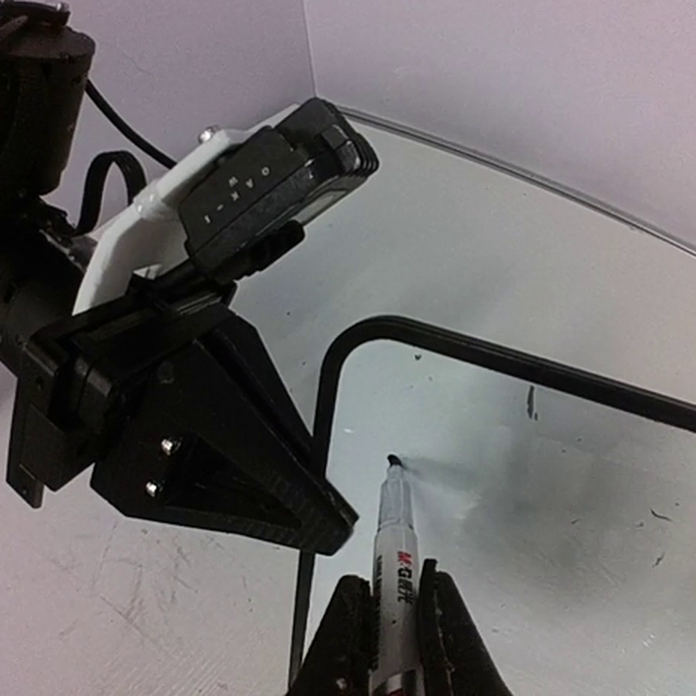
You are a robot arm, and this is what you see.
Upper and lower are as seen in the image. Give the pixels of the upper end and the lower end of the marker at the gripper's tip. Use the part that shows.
x=396, y=456 and x=396, y=695
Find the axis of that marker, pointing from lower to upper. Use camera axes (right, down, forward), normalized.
x=0.09, y=-0.27, z=0.96
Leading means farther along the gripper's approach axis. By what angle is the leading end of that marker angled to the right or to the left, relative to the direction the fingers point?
1 deg right
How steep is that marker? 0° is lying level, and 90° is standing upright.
36 deg
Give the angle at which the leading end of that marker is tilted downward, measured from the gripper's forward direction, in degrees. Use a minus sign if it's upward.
12
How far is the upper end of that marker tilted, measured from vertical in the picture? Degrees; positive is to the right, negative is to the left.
0
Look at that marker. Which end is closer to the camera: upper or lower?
lower
